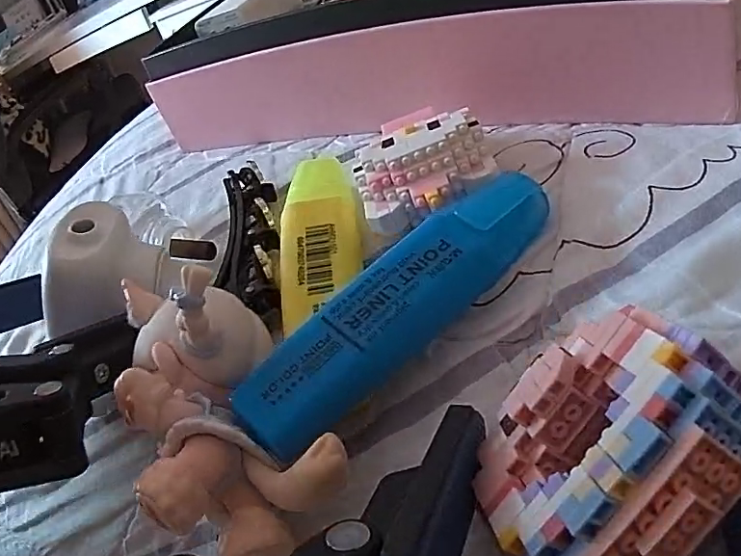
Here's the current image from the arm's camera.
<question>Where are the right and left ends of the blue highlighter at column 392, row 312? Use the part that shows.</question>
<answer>column 543, row 189 and column 247, row 438</answer>
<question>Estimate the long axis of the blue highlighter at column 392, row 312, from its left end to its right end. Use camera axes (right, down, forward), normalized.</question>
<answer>[0.73, -0.55, 0.42]</answer>
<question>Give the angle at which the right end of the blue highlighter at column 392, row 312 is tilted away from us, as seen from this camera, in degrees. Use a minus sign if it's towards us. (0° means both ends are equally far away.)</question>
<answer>27</answer>
